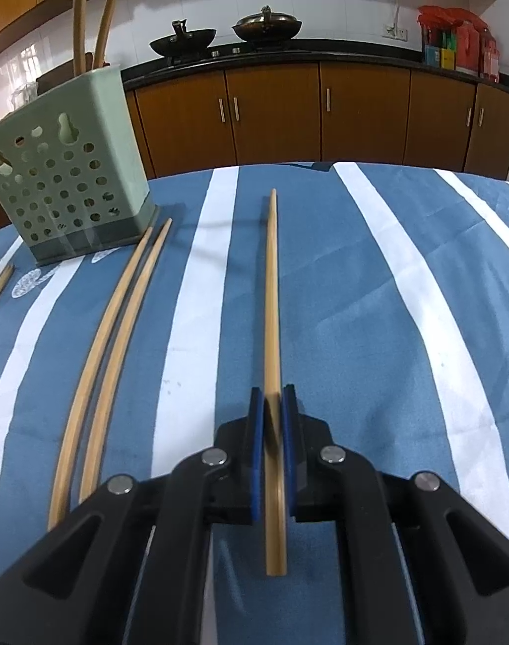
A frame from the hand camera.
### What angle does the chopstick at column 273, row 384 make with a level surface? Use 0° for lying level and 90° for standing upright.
0°

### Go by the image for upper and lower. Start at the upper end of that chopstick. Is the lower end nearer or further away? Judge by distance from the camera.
nearer

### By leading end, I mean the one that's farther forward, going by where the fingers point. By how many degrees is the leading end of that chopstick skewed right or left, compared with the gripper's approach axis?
left by 1°

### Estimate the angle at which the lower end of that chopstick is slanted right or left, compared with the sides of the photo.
right by 1°

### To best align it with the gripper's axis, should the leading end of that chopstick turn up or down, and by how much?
turn it down by 36°

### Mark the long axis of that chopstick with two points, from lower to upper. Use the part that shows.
column 276, row 575 and column 270, row 189

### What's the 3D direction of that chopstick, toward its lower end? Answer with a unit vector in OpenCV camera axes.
[-0.03, 0.77, -0.64]

